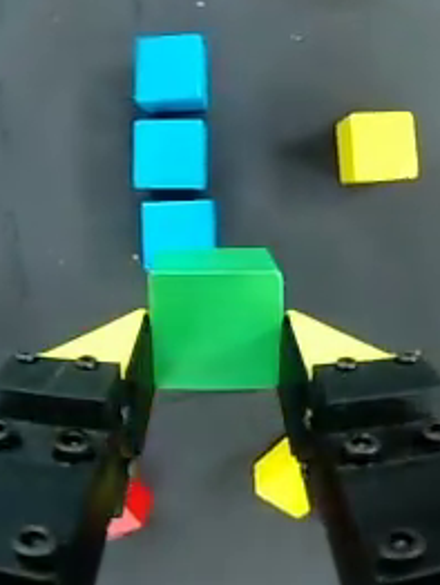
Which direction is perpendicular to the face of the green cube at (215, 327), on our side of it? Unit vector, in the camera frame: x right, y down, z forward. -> [-0.01, 0.27, -0.96]
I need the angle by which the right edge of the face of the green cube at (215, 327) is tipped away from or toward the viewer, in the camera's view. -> 1° toward
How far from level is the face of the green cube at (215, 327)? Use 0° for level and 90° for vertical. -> 5°
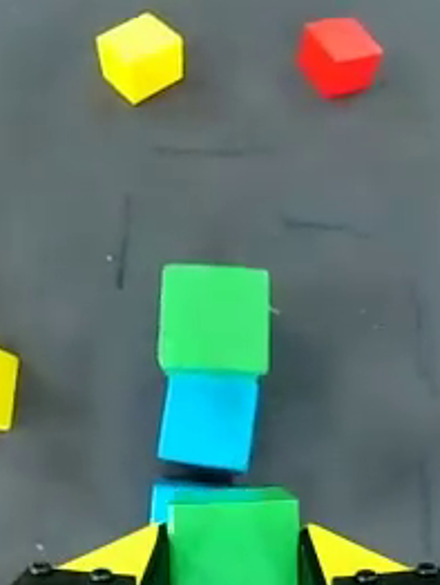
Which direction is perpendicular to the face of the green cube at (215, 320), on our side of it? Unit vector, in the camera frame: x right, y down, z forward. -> [0.04, -0.27, -0.96]
